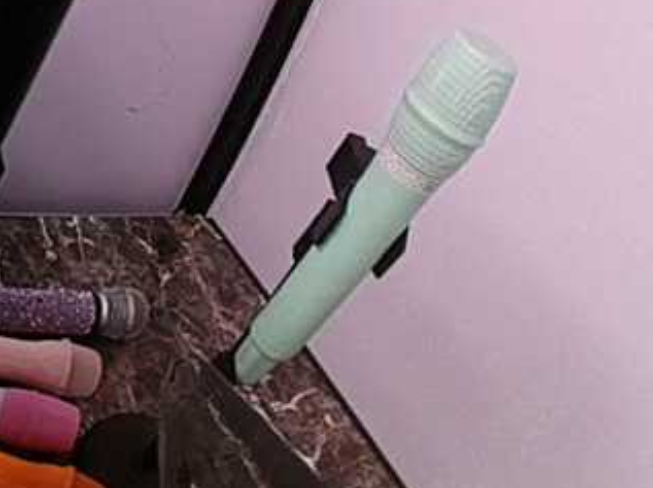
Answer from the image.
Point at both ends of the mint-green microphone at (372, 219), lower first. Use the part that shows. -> (235, 380) and (490, 43)
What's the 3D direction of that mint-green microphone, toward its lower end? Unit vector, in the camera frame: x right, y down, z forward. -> [-0.52, 0.66, 0.54]
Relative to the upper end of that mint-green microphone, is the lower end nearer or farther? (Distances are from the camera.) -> Farther.
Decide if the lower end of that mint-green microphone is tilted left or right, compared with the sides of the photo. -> Left.
